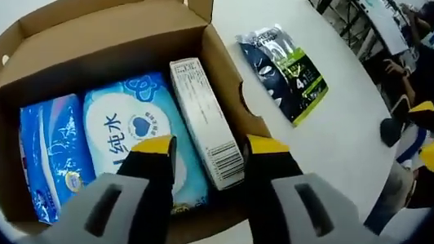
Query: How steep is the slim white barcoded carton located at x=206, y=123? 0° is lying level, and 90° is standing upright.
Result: 2 degrees.
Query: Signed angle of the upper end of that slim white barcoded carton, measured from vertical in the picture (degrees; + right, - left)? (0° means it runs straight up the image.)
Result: -24
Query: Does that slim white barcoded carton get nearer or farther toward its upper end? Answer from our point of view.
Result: Farther.
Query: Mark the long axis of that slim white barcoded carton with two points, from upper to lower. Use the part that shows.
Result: x=179, y=59 and x=234, y=184
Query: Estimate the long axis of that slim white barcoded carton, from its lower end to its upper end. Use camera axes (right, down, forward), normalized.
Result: [-0.40, -0.90, 0.17]
